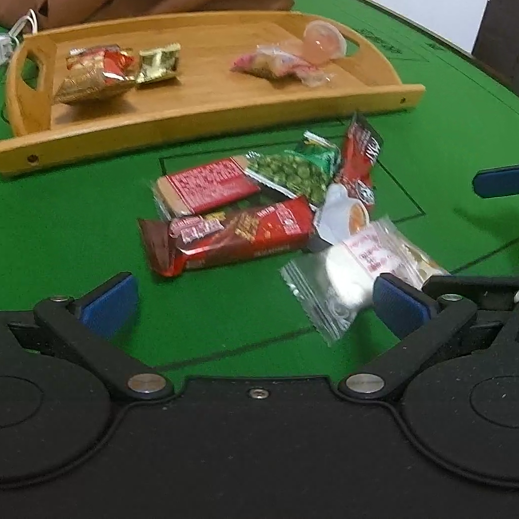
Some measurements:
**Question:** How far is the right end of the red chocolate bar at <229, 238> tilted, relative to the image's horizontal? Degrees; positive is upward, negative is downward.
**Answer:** 11

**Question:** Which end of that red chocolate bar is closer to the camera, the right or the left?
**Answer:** Left

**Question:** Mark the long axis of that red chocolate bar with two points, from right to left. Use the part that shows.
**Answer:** <313, 220> and <144, 254>

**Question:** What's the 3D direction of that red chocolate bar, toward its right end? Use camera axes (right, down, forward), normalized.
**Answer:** (0.94, -0.21, 0.27)

